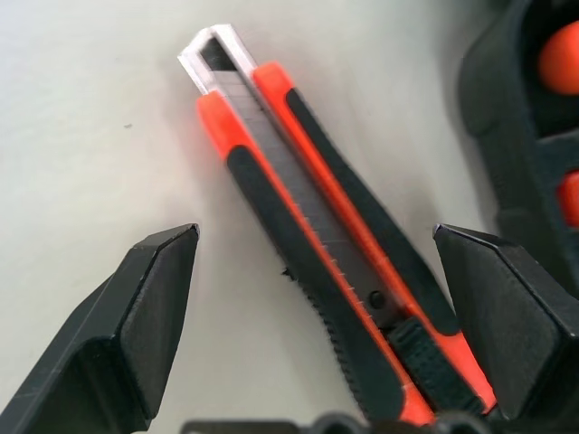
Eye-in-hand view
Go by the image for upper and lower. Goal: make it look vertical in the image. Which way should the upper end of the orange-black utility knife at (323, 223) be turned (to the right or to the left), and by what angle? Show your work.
Ends: upper (198, 33); lower (458, 428)
Result: Turn it 33° to the right
